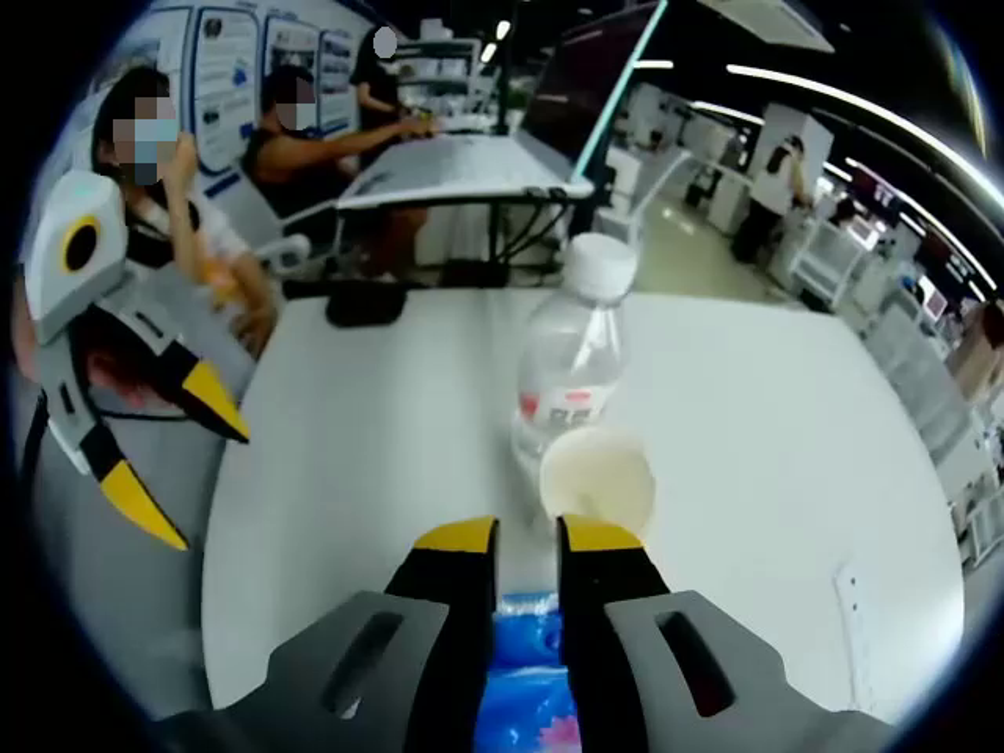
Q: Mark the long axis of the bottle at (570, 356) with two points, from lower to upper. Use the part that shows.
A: (525, 474) and (611, 237)
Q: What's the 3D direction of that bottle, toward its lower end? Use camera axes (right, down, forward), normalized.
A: (-0.18, 0.77, 0.61)
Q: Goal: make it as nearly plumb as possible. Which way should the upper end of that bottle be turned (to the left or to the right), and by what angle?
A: turn it to the left by 3°
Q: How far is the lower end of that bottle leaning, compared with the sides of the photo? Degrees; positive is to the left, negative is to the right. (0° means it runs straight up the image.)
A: 20
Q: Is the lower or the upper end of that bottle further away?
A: the lower end
